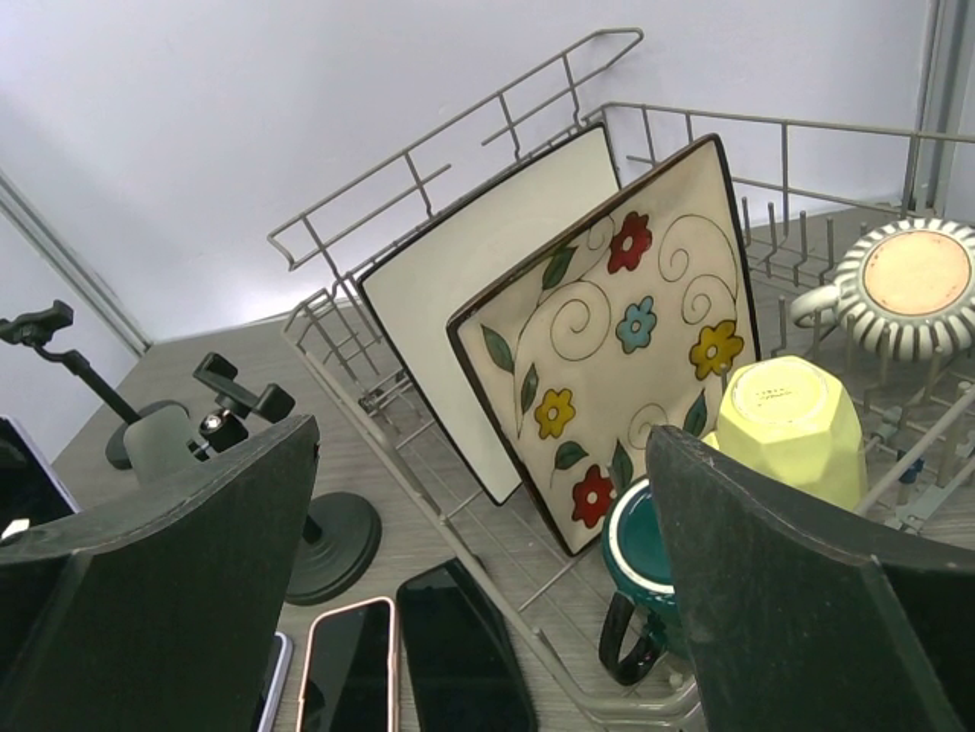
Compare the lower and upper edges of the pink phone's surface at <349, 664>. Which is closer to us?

lower

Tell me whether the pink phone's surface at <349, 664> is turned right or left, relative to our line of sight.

left

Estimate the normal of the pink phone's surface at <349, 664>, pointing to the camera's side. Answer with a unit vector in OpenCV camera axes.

(-0.33, -0.72, -0.61)

